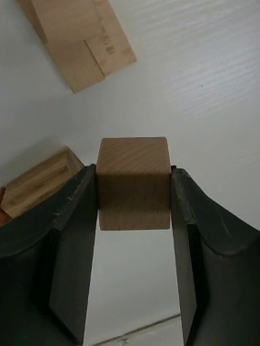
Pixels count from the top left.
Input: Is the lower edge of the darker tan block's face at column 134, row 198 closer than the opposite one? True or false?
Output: False
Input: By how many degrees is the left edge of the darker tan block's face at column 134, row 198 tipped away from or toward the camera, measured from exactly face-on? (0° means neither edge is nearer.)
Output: 1 degree away
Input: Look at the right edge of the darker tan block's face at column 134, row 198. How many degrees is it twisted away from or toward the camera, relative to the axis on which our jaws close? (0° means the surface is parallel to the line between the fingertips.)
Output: 1 degree away
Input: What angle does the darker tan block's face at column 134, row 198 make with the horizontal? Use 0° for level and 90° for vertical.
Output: 8 degrees
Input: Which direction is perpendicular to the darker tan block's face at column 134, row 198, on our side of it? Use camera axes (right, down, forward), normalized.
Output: (-0.03, 0.56, -0.83)
